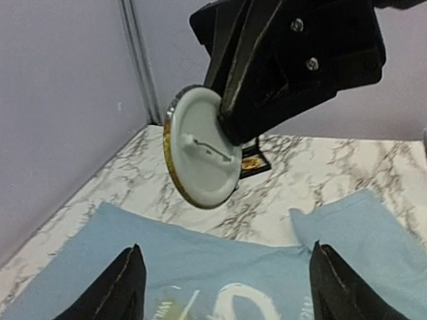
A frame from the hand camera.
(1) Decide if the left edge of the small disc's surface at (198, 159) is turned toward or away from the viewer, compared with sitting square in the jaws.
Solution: toward
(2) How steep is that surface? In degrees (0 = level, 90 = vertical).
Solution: 73°
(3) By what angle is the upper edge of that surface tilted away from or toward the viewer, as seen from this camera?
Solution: away by 7°
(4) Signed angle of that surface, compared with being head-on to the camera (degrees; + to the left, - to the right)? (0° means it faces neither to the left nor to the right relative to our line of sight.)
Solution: -49
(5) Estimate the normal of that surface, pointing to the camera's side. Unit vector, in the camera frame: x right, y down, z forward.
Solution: x=0.78, y=-0.08, z=-0.63
